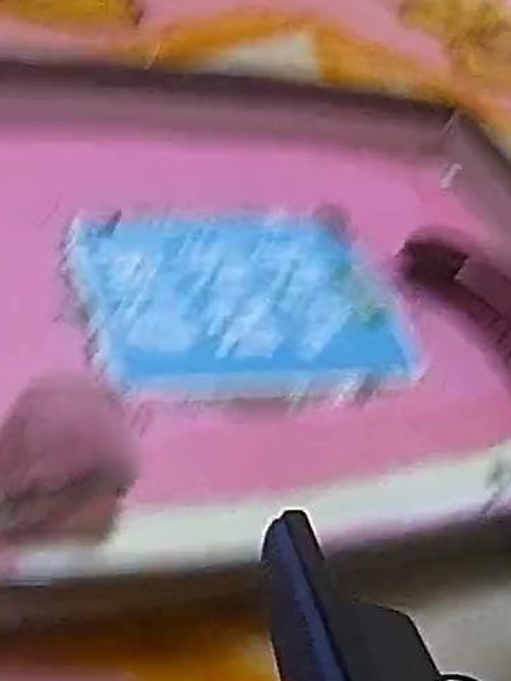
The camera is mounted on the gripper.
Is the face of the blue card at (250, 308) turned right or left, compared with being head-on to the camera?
right
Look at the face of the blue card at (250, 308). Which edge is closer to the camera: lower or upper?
the lower edge
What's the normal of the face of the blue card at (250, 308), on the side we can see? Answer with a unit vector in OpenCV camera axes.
x=0.33, y=-0.66, z=-0.68
